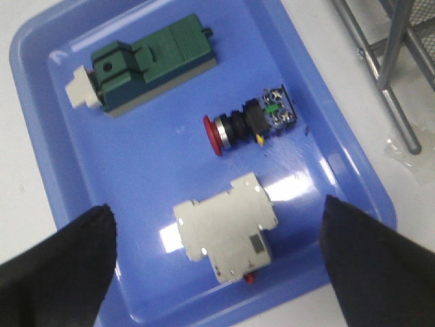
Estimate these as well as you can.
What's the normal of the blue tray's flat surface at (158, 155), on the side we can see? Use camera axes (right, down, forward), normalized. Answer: [-0.18, -0.14, -0.97]
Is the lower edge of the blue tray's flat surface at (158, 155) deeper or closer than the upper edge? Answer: Closer
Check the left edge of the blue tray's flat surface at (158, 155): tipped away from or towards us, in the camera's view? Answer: Away
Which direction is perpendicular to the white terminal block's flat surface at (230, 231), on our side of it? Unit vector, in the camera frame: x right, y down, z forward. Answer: [-0.18, -0.13, -0.97]
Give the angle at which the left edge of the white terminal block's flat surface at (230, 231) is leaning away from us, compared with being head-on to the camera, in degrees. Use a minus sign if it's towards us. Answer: 8
